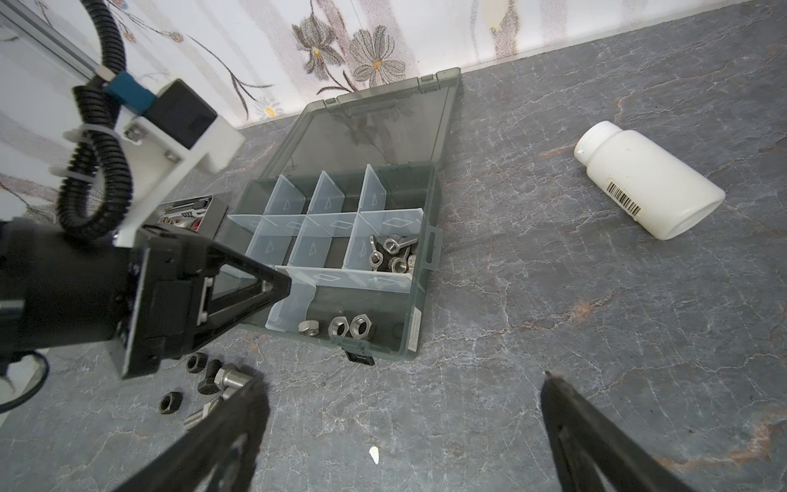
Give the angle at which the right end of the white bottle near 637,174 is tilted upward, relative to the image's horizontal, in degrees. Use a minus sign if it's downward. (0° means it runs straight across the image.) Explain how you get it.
Ends: right 698,222; left 584,133
Result: -38
